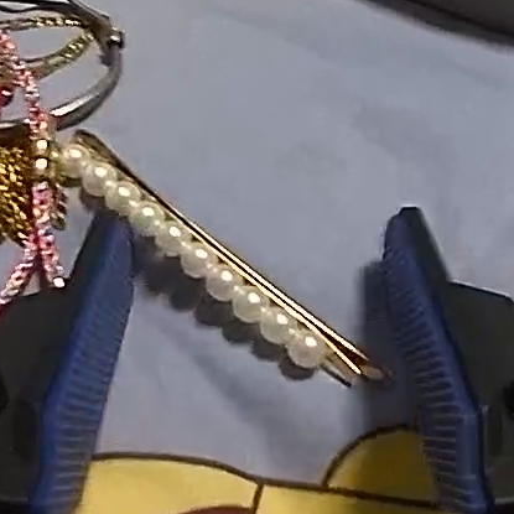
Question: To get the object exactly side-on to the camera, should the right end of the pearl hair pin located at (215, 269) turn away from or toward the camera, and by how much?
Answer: Turn it 9° away from the camera.

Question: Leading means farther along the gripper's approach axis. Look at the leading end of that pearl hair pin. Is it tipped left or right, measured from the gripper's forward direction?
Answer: Left.

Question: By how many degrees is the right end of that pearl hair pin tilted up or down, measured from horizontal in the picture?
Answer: 38° down.

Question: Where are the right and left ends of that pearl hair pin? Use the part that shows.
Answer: (374, 388) and (62, 141)

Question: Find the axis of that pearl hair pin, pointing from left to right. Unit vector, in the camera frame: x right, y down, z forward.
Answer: [0.78, 0.61, -0.11]

